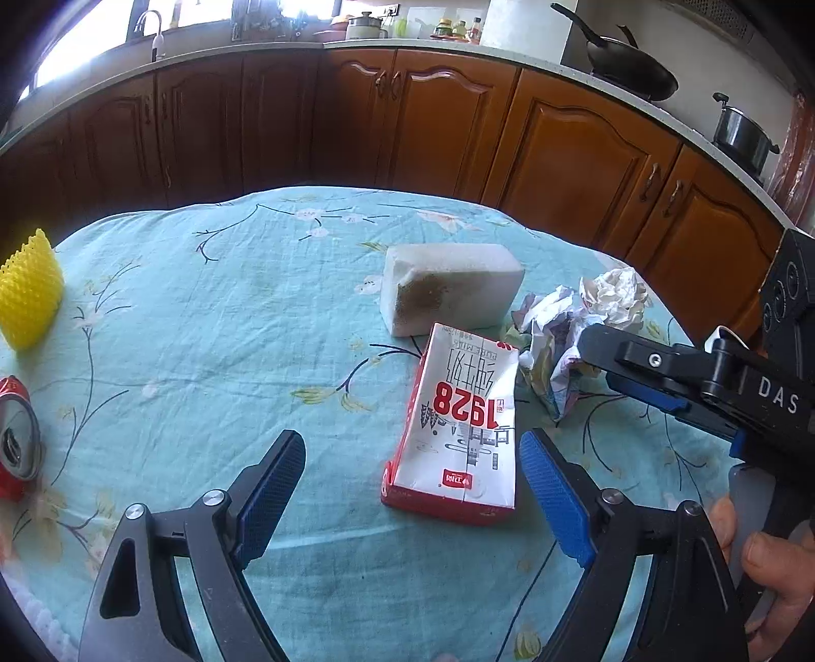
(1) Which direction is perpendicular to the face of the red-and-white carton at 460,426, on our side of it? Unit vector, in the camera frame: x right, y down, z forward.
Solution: x=0.18, y=-0.66, z=-0.73
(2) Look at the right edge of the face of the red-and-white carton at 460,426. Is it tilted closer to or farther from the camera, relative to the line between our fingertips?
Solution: Farther.
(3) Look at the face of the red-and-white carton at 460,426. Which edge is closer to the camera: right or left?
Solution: Left.
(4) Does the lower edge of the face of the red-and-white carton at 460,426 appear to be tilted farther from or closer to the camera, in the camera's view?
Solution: Closer.
